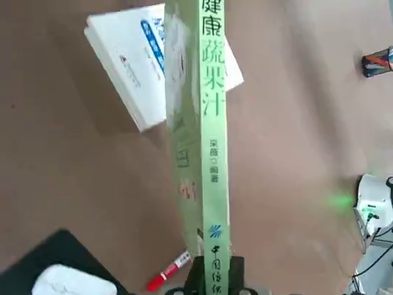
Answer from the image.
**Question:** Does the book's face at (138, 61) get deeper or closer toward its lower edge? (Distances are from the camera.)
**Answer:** closer

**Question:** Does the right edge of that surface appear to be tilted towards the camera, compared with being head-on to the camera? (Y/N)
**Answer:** N

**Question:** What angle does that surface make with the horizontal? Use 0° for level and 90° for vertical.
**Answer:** 3°

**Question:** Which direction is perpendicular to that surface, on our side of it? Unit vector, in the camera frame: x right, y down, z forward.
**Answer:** [0.51, -0.12, -0.85]

